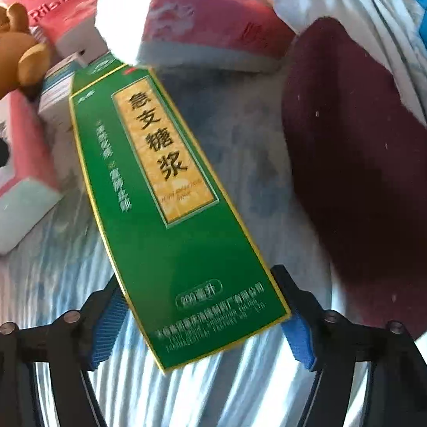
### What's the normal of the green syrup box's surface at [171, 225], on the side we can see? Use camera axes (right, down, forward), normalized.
x=-0.08, y=-0.23, z=-0.97

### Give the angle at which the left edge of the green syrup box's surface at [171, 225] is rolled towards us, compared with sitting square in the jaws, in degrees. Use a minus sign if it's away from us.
-7

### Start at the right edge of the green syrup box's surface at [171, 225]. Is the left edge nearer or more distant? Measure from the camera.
More distant

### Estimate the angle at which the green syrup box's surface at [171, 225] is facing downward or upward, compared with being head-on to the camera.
Upward by 11 deg

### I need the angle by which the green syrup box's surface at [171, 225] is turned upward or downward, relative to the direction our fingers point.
Upward by 30 deg

